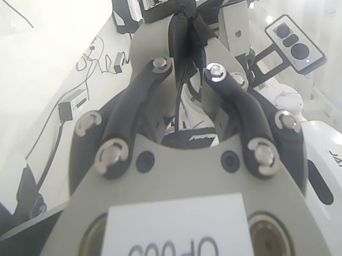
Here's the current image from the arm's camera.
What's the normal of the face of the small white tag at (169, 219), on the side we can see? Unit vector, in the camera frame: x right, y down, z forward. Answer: (-0.07, -0.51, -0.86)
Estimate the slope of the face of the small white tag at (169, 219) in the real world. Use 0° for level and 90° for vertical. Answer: 85 deg
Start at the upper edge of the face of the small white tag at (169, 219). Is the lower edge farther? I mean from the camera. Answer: no
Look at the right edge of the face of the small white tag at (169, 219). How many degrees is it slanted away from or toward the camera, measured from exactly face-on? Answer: 4 deg toward
